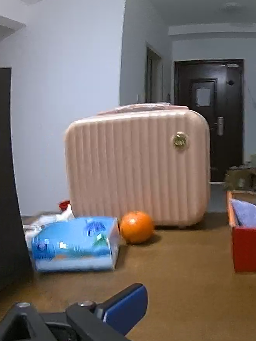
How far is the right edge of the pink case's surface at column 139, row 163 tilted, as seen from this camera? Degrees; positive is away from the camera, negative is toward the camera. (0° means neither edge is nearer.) -17
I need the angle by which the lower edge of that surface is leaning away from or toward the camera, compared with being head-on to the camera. 7 degrees away
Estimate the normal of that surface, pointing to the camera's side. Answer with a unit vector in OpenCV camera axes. x=-0.33, y=0.14, z=-0.93
